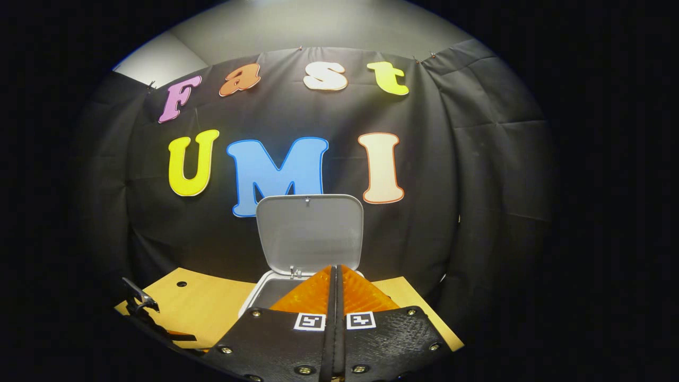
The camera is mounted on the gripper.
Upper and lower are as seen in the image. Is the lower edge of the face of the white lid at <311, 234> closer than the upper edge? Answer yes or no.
No
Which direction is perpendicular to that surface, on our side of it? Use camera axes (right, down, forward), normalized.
(0.11, 0.22, -0.97)
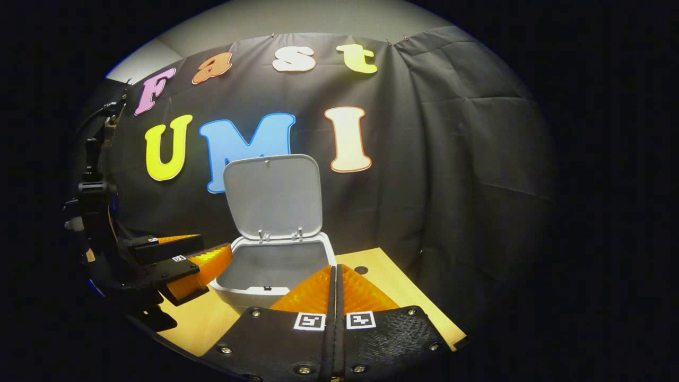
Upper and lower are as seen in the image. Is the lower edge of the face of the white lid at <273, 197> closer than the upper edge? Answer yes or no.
No
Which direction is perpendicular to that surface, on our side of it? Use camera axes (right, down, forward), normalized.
(0.18, 0.36, -0.91)
